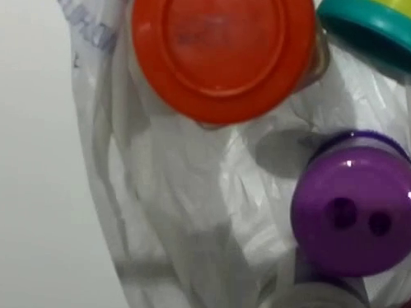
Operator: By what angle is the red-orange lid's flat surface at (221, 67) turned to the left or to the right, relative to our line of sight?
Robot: 8° left
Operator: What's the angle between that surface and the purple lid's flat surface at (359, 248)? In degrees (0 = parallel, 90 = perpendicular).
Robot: 3°
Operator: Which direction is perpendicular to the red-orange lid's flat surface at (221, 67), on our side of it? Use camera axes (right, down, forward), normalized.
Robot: [-0.16, 0.14, -0.98]
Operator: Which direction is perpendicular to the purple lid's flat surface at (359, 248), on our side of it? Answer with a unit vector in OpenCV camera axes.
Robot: [-0.21, 0.13, -0.97]
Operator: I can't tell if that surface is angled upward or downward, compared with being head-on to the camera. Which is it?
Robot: Down
